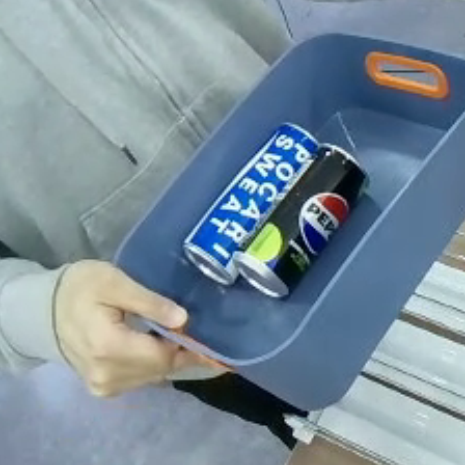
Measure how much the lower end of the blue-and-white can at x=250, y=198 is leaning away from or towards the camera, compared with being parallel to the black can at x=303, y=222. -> towards by 2°
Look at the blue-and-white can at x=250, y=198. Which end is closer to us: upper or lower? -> lower
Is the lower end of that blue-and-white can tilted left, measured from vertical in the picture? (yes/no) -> yes
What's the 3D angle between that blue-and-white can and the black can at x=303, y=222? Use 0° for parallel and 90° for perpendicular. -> 2°
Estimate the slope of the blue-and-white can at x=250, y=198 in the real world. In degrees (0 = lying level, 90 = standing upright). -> 3°
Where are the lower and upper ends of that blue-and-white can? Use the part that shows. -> x=196, y=267 and x=306, y=131
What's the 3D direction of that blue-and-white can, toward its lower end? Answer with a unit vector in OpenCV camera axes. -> (-0.60, 0.75, -0.27)
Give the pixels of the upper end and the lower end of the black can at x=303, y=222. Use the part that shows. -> x=353, y=158 and x=255, y=287
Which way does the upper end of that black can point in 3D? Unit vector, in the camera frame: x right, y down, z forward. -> (0.60, -0.76, 0.24)
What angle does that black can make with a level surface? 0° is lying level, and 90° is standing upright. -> 1°
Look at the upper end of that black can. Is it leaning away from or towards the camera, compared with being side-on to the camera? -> away
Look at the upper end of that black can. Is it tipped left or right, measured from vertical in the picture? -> right
